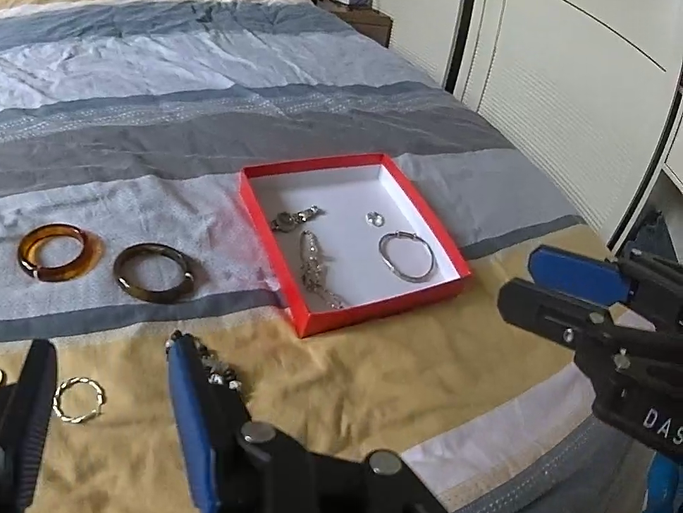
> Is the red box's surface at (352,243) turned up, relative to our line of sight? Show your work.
Normal (right, down, forward): x=0.28, y=-0.65, z=-0.70
Result: yes
